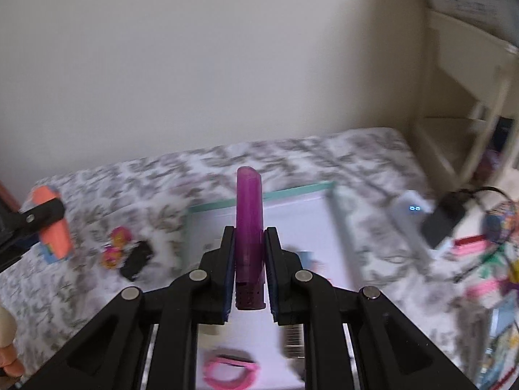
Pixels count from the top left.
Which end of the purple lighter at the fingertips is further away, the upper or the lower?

Upper

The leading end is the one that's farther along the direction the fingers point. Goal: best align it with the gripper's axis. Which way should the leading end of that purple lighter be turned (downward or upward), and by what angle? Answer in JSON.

{"turn": "down", "degrees": 48}

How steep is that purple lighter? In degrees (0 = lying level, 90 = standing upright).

16 degrees

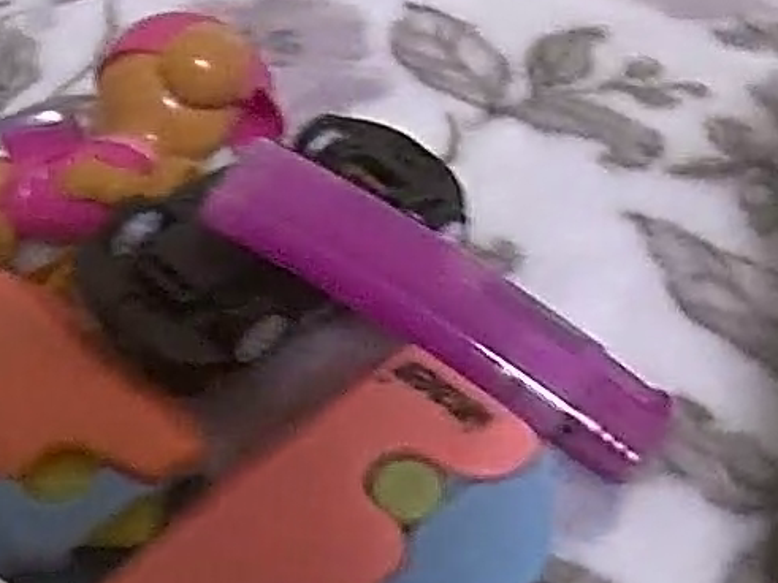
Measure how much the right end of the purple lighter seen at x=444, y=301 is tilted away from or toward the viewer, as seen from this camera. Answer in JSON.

{"direction": "none", "degrees": 0}

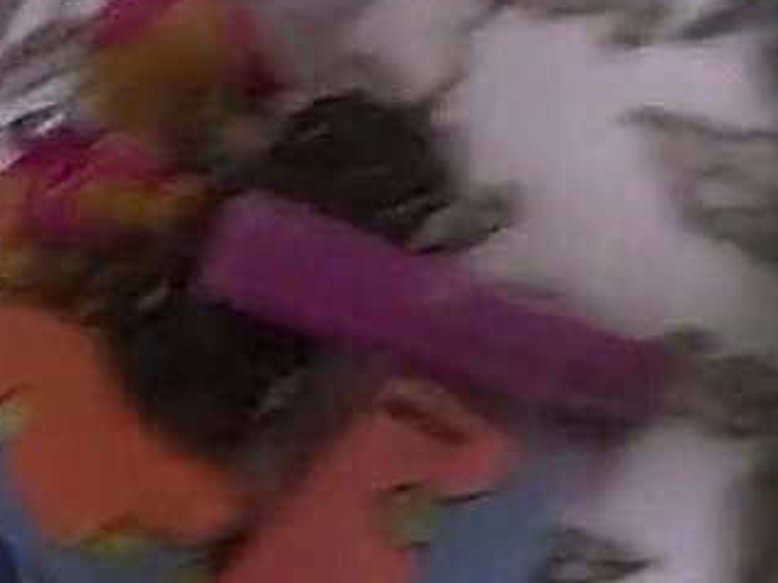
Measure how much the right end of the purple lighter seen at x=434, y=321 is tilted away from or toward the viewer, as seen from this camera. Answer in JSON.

{"direction": "toward", "degrees": 1}

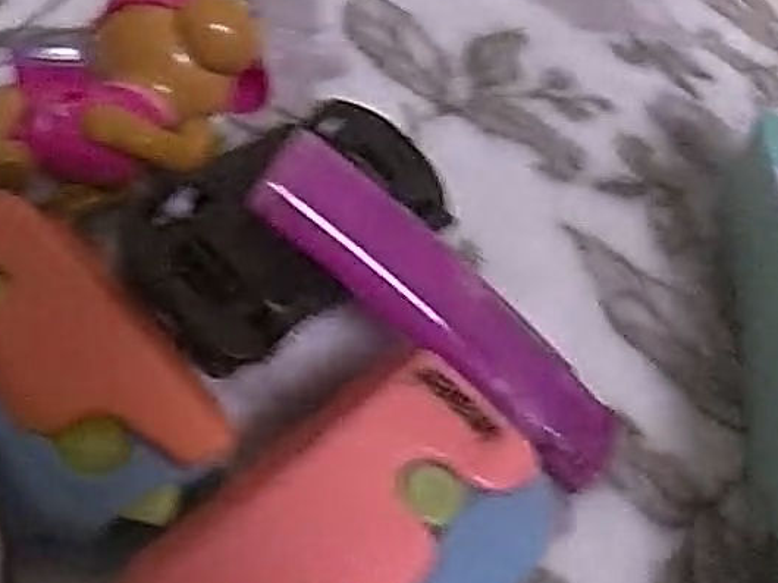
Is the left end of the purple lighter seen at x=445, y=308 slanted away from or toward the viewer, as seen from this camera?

Toward

